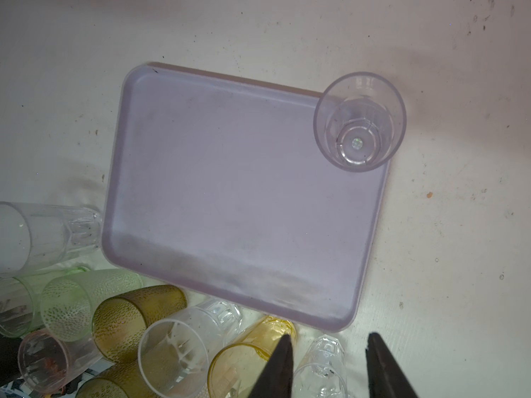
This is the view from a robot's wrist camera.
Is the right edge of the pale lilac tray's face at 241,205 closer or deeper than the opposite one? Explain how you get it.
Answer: Normal (right, down, forward): x=-0.37, y=-0.01, z=-0.93
Result: closer
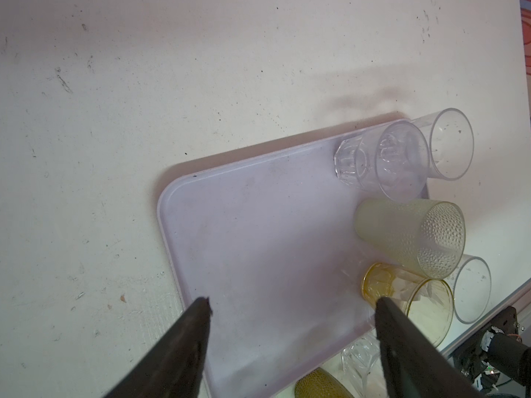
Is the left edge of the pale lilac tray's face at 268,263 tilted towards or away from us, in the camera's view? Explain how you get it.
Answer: Normal (right, down, forward): x=0.31, y=0.13, z=-0.94
Result: towards
